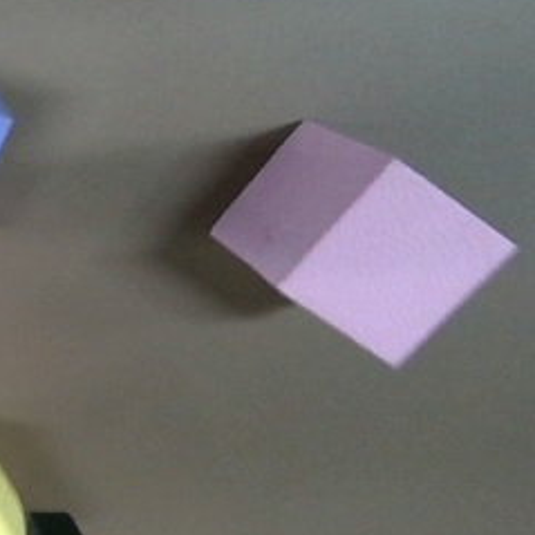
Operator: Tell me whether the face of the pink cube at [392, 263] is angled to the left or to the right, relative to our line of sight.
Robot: To the right
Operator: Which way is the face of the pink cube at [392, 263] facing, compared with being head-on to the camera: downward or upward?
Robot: Downward
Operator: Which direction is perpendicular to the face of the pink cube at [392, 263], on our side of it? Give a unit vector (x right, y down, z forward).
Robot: (0.37, 0.39, -0.84)
